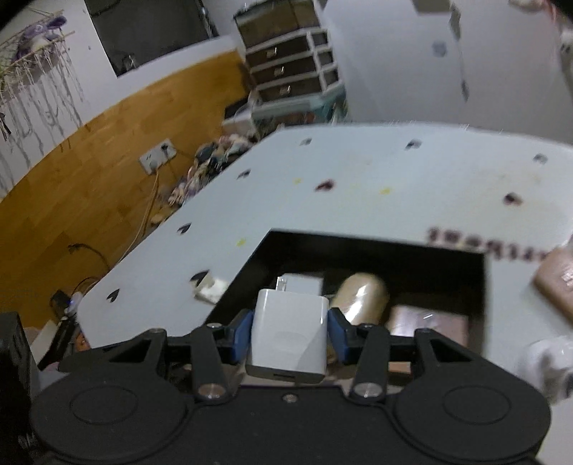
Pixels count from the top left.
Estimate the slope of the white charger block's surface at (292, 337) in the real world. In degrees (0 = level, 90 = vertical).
18 degrees
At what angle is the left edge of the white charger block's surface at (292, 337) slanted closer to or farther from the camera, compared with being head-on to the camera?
1 degree farther from the camera
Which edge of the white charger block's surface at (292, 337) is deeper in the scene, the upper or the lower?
The upper edge
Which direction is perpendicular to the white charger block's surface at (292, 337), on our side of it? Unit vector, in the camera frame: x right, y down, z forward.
[-0.03, -0.73, -0.69]
